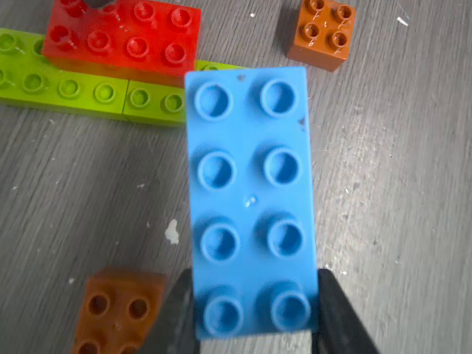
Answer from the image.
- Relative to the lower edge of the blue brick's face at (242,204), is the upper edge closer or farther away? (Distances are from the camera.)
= closer
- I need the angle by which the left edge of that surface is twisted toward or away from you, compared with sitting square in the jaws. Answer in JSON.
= {"direction": "toward", "degrees": 2}
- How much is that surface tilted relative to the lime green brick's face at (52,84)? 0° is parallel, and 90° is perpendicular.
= 10°
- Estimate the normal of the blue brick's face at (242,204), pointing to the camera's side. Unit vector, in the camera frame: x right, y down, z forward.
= [-0.01, 0.15, -0.99]
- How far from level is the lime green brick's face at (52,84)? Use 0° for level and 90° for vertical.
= 4°
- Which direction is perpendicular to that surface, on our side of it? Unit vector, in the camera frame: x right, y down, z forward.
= [0.11, 0.02, -0.99]
